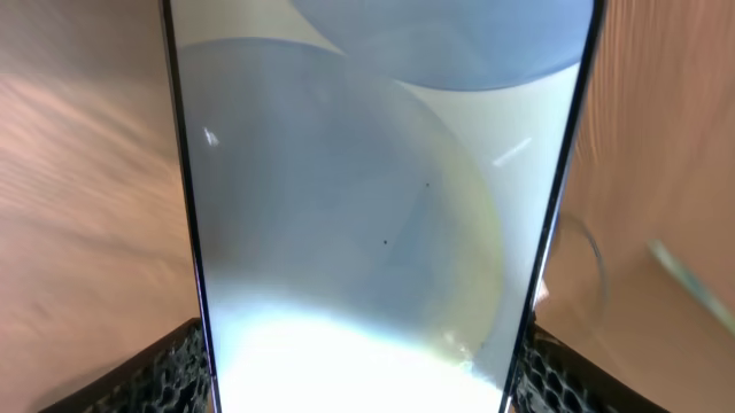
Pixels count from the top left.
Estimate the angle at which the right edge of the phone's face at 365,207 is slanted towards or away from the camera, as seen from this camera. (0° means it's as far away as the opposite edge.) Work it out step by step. Normal (right, down, forward): x=-0.04, y=0.36, z=-0.93
Result: Towards by 3°
